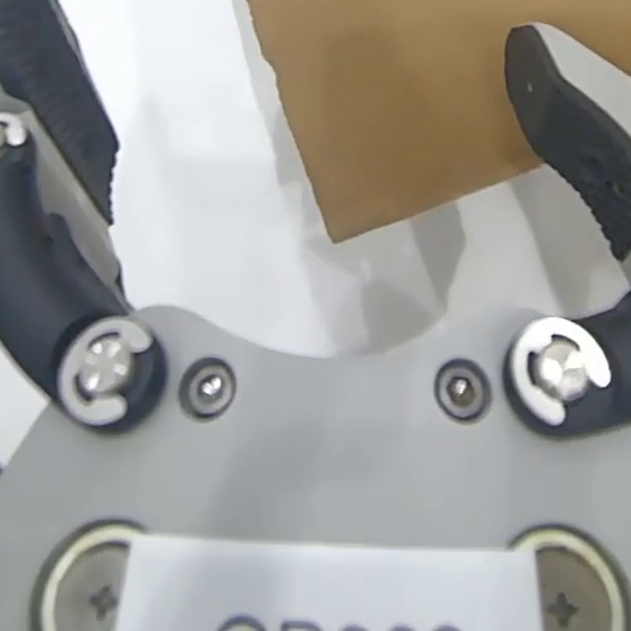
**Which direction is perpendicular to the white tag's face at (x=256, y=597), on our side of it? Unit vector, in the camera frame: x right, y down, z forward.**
[-0.03, -0.34, -0.94]

